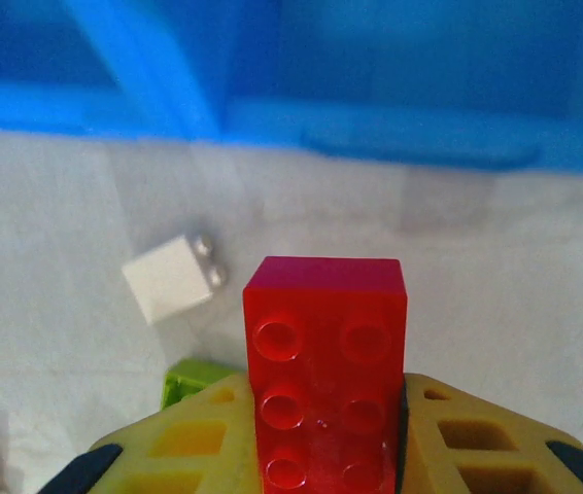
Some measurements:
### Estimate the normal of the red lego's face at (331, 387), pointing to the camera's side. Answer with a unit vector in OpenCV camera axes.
(-0.14, 0.23, -0.96)

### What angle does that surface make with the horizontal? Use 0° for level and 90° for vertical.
7 degrees

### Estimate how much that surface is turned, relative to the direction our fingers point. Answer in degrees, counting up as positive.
13

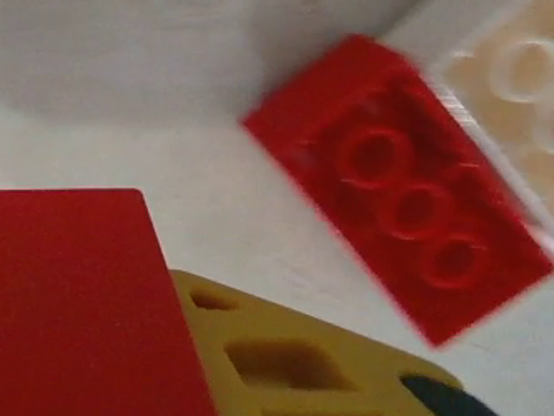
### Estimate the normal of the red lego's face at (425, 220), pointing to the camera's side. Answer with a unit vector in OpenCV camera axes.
(0.38, 0.45, -0.81)

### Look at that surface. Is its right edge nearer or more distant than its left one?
more distant

